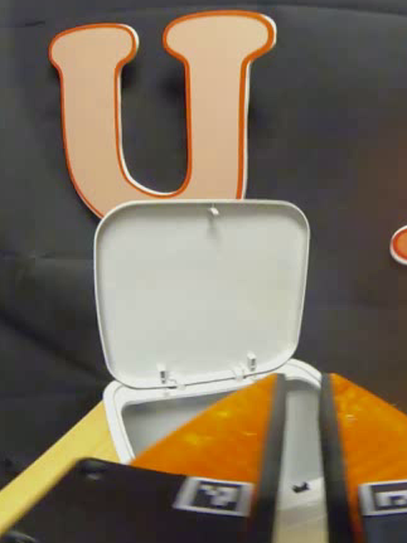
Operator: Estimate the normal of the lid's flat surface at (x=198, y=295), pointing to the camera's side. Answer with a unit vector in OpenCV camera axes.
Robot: [0.34, 0.40, -0.85]
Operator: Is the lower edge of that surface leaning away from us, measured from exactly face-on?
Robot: yes
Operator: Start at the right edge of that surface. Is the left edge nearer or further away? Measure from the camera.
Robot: nearer
